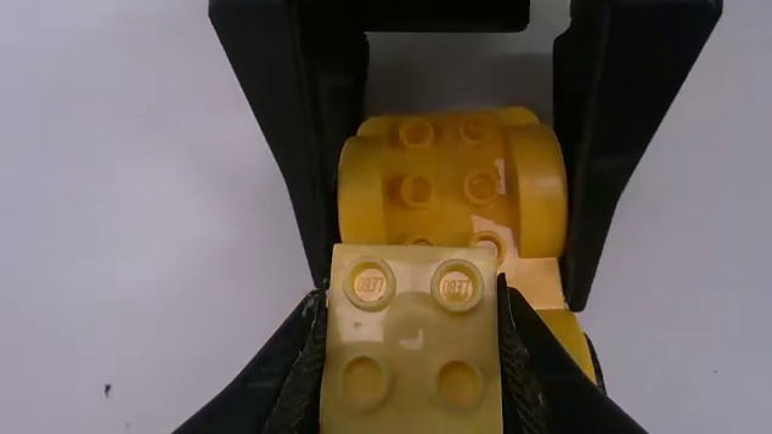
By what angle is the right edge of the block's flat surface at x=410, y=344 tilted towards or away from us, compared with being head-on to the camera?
towards by 5°
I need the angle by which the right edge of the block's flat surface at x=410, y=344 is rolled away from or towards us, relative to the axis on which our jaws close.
towards by 6°
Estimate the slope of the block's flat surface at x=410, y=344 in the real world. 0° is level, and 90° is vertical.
4°
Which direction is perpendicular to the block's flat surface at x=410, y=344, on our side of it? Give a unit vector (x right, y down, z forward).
x=-0.13, y=-0.30, z=-0.95
